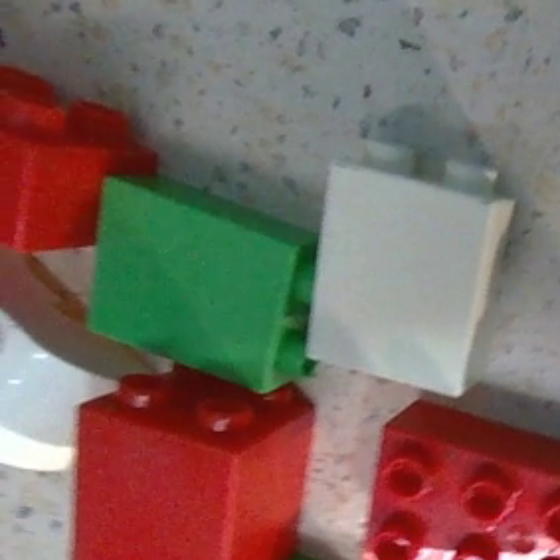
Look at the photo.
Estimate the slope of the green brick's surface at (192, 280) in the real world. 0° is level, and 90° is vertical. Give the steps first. Normal (right, down, forward): (-0.47, 0.12, -0.87)
Up: (-0.48, 0.13, -0.87)
Result: 1 degree
